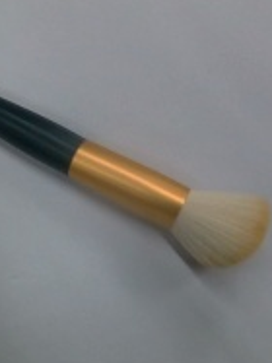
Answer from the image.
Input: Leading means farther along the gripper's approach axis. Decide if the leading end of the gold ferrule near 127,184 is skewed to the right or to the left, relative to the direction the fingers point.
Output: to the left
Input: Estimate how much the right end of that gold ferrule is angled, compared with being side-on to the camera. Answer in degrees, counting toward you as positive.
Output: 8
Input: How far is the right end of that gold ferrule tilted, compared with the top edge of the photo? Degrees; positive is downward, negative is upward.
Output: 28
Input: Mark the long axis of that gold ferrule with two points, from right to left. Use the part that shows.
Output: 179,212 and 75,156
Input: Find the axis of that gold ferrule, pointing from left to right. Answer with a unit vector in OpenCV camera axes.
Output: x=0.88, y=0.47, z=-0.11
